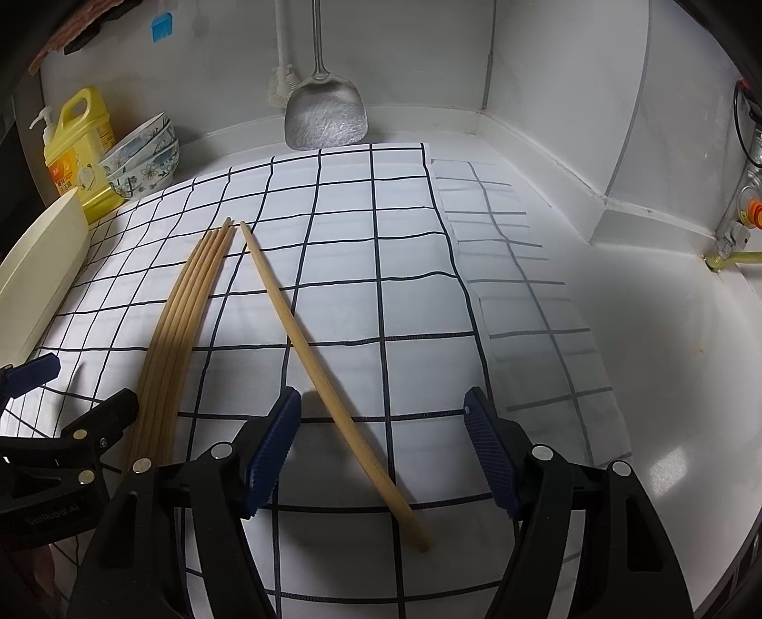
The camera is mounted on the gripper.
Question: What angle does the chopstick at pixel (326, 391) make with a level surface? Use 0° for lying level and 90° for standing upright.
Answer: 0 deg

